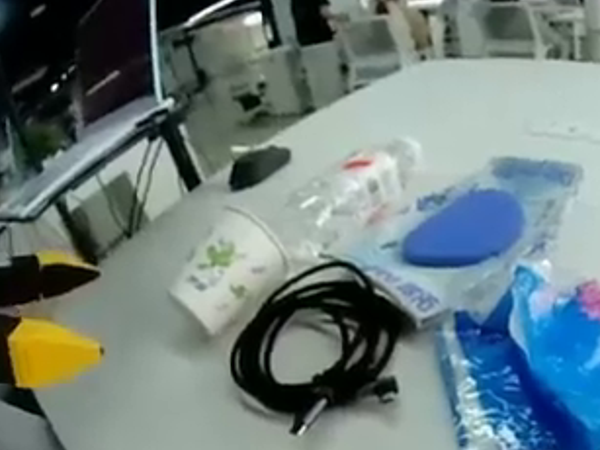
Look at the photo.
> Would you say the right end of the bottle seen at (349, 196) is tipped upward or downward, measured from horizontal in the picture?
up
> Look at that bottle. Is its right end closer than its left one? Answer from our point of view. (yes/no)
no
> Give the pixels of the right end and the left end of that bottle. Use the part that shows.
(419, 145) and (281, 249)
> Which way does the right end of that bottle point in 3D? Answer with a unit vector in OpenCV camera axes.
(0.69, -0.54, 0.48)
